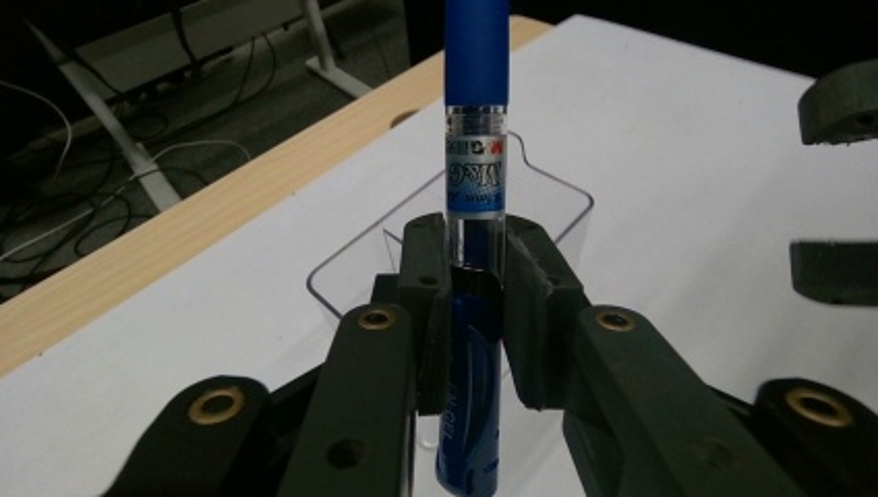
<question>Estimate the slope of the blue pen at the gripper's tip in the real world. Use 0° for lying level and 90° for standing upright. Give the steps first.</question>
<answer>Ends: lower <472, 494>; upper <478, 0>
Axis, upper to lower (right, down, forward): x=0.00, y=0.99, z=0.12
Up: x=-0.10, y=-0.63, z=-0.77
Result: 46 degrees</answer>
